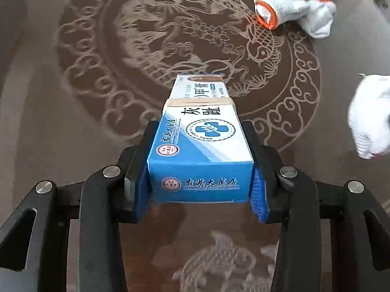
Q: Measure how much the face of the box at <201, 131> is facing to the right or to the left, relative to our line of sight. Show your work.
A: Normal (right, down, forward): [-0.01, -0.84, -0.55]
Result: 0°
